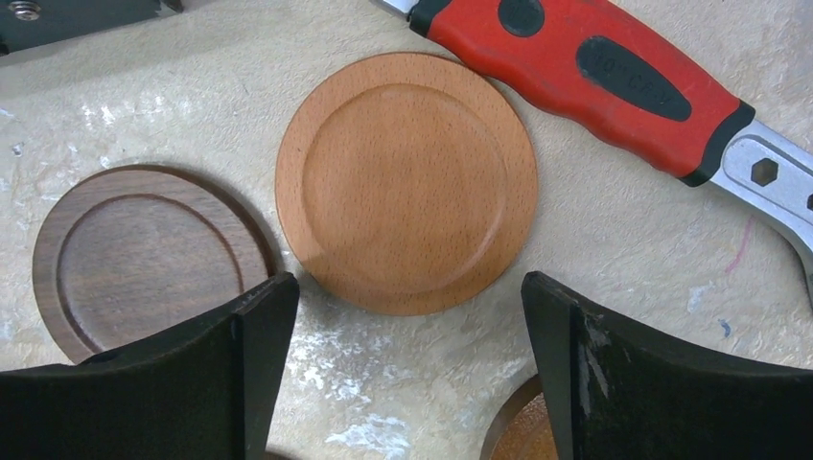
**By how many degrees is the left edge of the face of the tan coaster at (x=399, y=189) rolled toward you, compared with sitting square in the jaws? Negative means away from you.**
-1

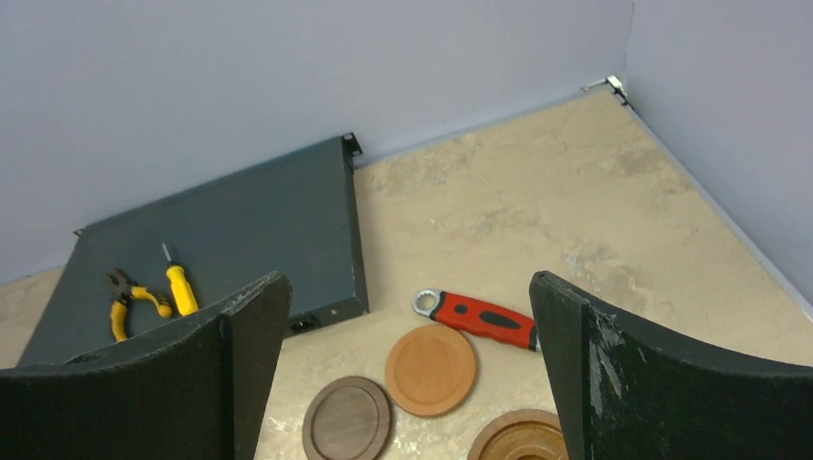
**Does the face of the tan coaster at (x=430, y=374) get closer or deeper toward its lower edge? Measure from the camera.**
Closer

